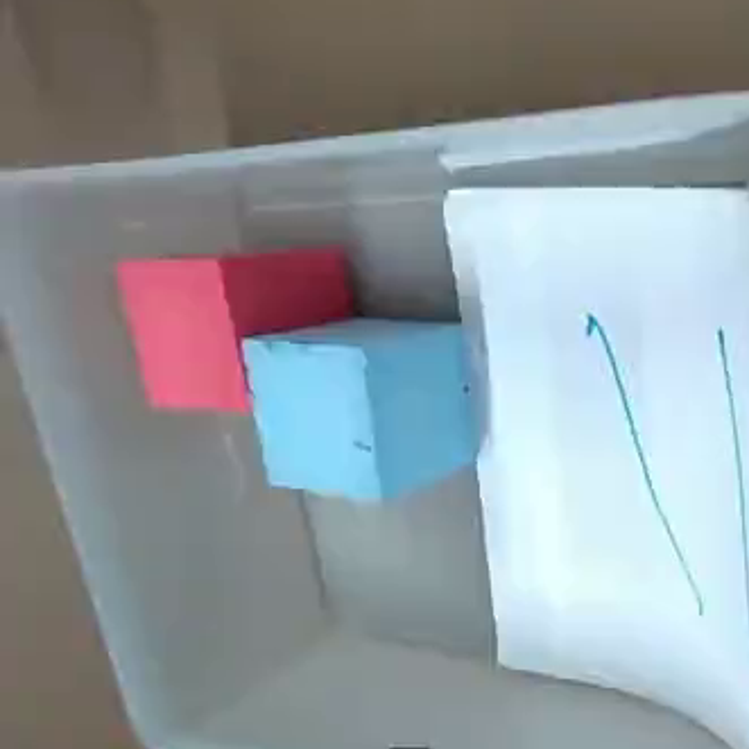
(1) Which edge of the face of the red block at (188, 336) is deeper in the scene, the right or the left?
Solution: The left edge
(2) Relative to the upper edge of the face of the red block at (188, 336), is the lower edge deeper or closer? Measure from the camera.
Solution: Deeper
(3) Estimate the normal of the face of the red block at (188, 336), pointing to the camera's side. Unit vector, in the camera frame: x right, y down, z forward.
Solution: [-0.67, 0.22, -0.71]
